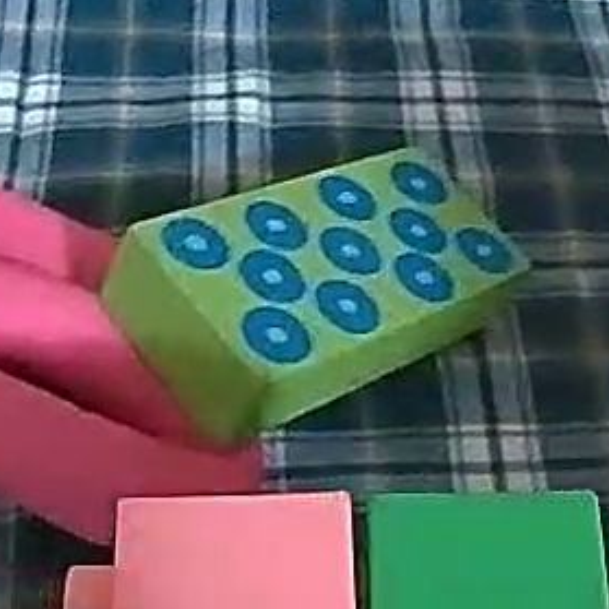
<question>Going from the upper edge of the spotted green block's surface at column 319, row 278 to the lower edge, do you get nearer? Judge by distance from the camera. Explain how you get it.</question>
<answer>Normal (right, down, forward): x=0.38, y=-0.67, z=-0.64
Result: Yes</answer>
